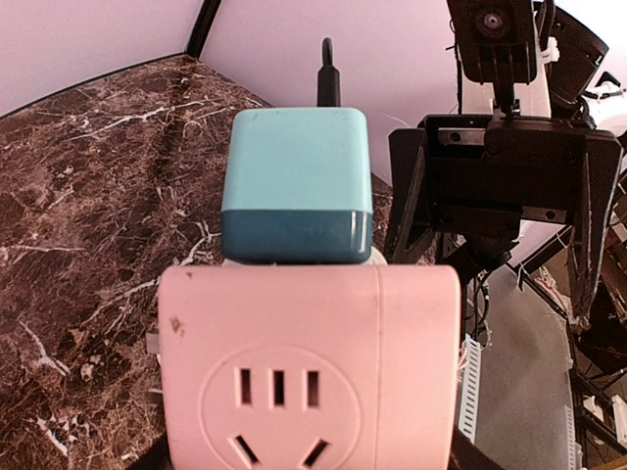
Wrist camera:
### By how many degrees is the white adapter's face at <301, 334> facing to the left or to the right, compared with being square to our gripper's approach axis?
2 degrees left.

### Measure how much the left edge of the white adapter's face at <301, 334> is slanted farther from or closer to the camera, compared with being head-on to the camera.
3 degrees farther.

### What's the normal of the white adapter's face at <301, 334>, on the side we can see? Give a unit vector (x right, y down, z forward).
[-0.02, -0.14, -0.99]

